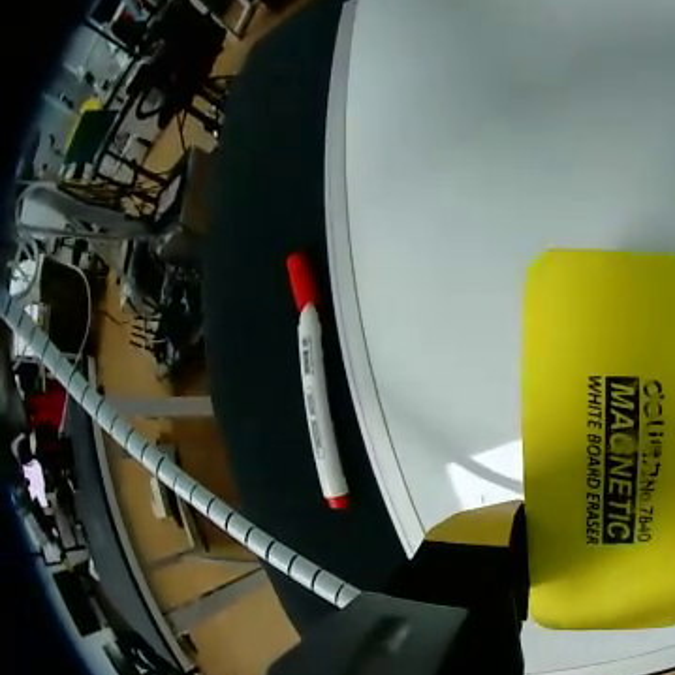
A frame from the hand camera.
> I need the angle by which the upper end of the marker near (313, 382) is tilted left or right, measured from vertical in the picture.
8 deg left
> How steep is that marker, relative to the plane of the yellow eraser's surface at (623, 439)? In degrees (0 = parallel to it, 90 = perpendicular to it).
5 deg
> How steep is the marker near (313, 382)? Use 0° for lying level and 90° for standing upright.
1 deg
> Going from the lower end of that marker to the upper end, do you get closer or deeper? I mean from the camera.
deeper
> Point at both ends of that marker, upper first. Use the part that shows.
(306, 253) and (341, 509)
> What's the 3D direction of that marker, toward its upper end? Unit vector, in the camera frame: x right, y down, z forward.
[-0.10, -0.97, 0.23]
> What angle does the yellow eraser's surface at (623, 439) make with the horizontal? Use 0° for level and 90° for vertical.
6 deg
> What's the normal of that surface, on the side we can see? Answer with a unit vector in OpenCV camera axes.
[-0.58, -0.05, -0.81]
